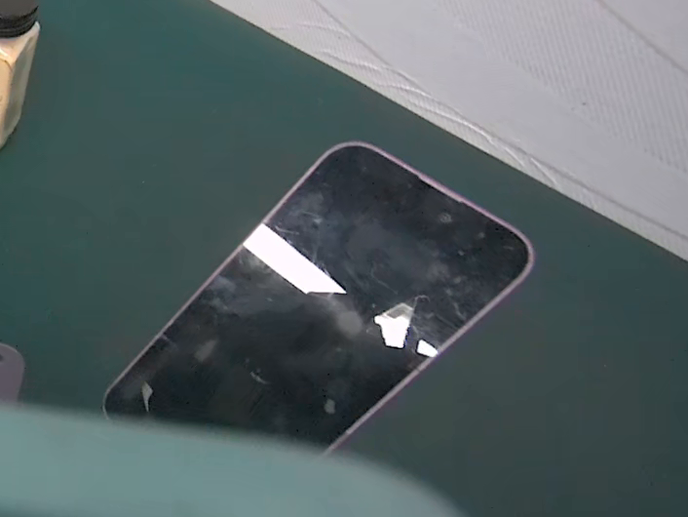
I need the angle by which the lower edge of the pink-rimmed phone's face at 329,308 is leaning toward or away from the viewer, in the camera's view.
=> 0 deg
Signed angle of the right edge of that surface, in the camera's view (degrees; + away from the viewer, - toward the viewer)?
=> 1
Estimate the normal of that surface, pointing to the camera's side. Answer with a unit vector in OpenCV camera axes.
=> x=0.03, y=-0.05, z=-1.00
